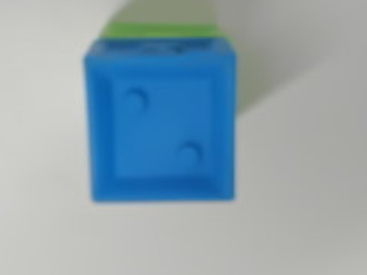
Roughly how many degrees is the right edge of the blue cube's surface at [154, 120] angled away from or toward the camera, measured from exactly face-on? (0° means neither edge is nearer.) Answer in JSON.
{"direction": "away", "degrees": 1}
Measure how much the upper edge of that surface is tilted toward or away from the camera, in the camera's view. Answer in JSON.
{"direction": "toward", "degrees": 11}
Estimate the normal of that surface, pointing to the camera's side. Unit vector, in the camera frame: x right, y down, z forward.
(0.06, 0.22, -0.97)
